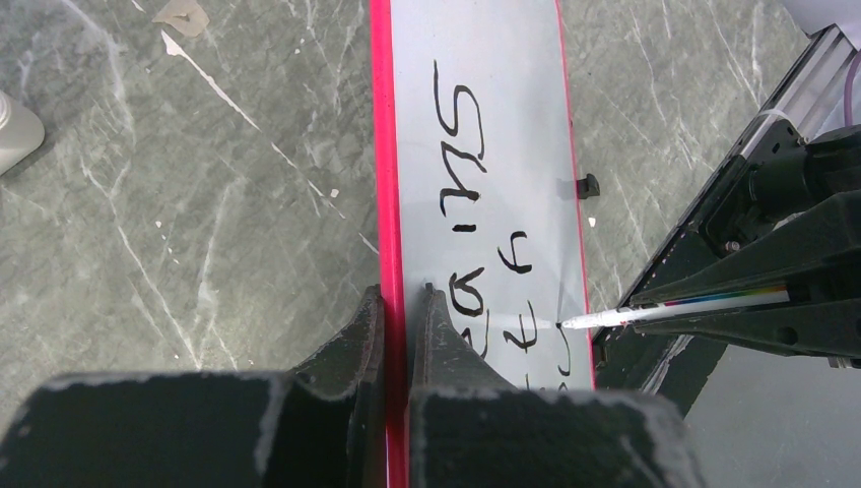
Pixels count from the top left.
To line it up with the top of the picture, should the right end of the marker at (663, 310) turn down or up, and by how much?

turn it down by 8 degrees

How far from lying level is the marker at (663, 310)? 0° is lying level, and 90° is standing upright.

61 degrees

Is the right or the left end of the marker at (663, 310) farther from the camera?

left

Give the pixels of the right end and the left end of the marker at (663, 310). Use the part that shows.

(788, 292) and (561, 325)

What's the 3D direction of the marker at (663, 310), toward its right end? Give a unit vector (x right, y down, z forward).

(0.70, -0.25, -0.67)

